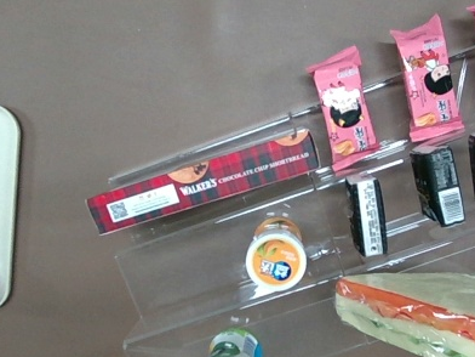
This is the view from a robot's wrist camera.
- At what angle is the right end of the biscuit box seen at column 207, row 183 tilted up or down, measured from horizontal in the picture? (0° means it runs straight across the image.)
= 17 degrees up
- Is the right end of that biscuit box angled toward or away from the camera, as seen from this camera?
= toward the camera
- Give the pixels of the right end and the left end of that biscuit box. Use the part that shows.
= column 315, row 149 and column 92, row 218
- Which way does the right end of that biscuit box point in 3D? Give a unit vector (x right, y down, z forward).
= (0.95, -0.29, -0.14)
